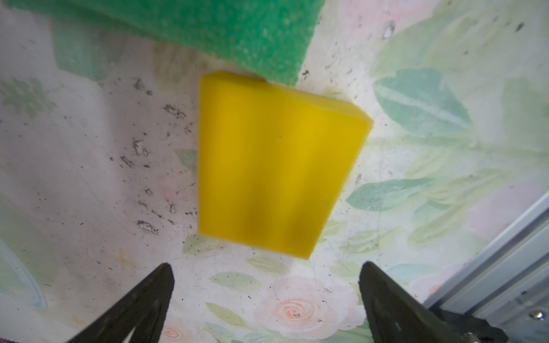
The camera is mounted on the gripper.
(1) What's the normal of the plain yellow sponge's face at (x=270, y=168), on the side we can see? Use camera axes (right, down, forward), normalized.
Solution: (-0.07, 0.49, -0.87)
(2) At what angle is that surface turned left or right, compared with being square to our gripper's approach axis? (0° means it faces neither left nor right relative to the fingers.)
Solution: left by 6 deg
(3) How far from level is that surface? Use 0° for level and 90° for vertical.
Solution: 2 deg
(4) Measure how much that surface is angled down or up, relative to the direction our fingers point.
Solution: down by 1 deg
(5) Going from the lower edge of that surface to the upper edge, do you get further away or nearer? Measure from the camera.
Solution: nearer
